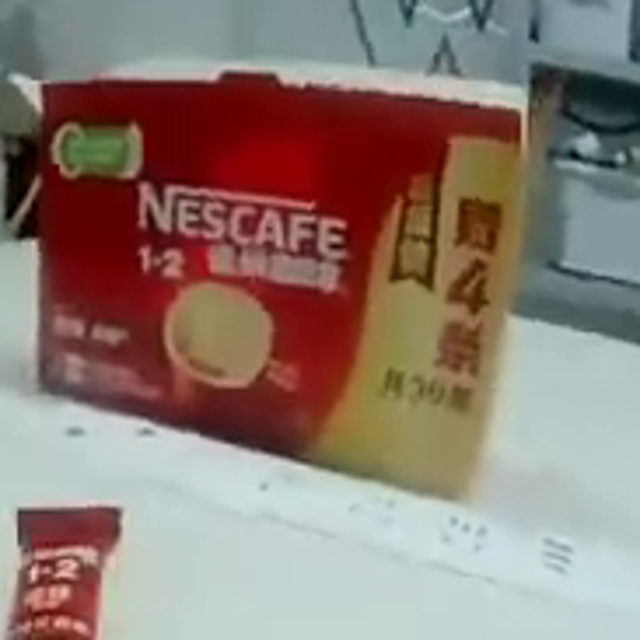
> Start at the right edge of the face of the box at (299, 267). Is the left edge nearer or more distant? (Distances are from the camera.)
More distant.
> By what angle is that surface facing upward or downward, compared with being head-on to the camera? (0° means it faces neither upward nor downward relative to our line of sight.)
Downward by 7 degrees.
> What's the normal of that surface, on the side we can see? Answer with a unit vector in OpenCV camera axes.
[-0.18, 0.18, -0.97]
